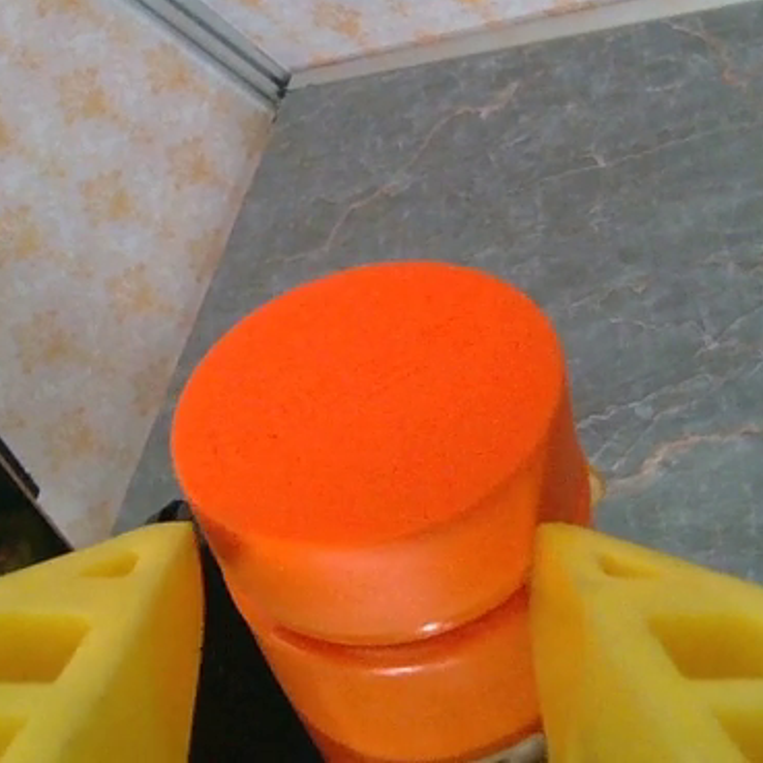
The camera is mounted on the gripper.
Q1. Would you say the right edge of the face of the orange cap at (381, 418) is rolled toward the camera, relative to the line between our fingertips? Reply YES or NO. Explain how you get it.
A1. Normal (right, down, forward): [-0.18, -0.71, -0.68]
Line between the fingertips: [1.00, 0.00, 0.02]
Result: YES

